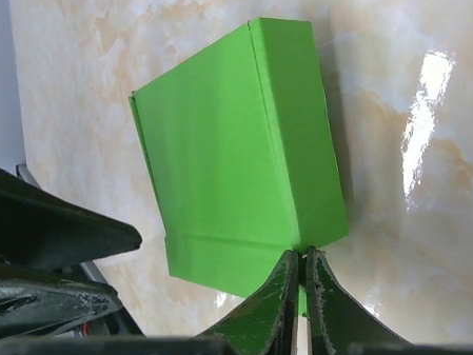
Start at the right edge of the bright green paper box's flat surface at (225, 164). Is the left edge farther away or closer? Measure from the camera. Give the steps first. Normal (right, down, forward): x=-0.83, y=0.20, z=-0.51
Result: farther away
